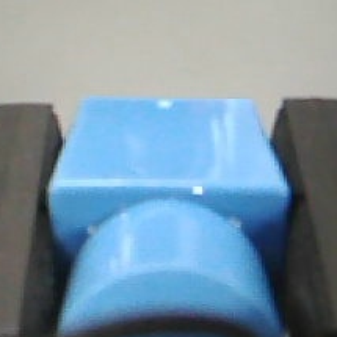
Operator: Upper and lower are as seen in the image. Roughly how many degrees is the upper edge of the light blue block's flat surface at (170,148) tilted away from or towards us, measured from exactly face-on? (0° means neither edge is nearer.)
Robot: 54 deg away.
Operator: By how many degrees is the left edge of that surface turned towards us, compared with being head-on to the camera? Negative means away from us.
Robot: 4
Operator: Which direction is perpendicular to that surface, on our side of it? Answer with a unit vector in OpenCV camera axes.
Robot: [0.04, -0.80, -0.60]
